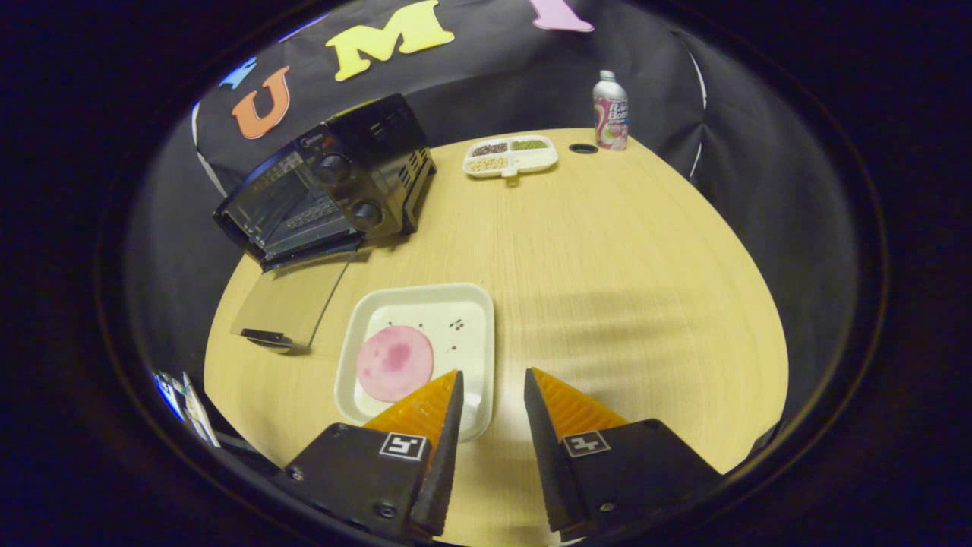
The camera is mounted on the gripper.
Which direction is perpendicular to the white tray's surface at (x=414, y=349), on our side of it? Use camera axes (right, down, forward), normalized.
x=-0.19, y=-0.59, z=-0.79
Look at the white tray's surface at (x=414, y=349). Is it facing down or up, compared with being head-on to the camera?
Up.
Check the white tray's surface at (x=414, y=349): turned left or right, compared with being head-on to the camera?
Left.
